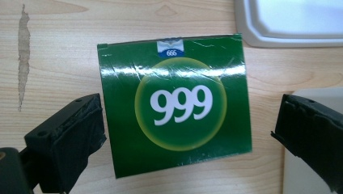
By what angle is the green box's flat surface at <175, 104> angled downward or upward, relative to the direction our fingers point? upward by 16°
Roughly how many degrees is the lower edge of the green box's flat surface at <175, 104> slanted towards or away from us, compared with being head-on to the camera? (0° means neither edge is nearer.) away from us by 5°
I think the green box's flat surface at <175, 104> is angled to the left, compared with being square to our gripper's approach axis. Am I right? no
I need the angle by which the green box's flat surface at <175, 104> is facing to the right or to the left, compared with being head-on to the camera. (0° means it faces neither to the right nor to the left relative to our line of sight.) to the right by 10°
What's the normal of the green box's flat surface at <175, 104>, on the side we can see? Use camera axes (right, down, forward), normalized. (0.15, 0.05, -0.99)
